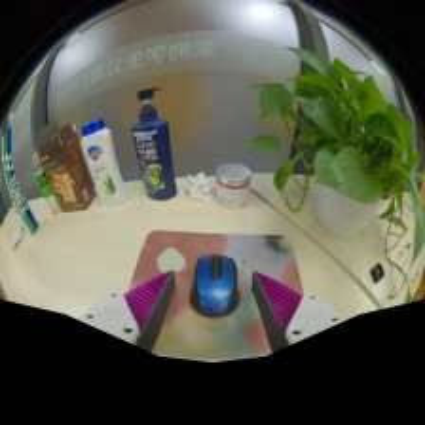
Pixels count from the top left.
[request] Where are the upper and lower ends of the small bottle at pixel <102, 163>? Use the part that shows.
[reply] <92, 122> and <117, 204>
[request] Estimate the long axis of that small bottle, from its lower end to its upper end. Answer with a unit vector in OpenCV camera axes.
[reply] [-0.01, -0.75, -0.66]
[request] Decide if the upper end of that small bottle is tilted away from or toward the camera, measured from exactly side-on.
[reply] Toward
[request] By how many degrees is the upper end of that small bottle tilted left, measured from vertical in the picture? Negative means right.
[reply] 17
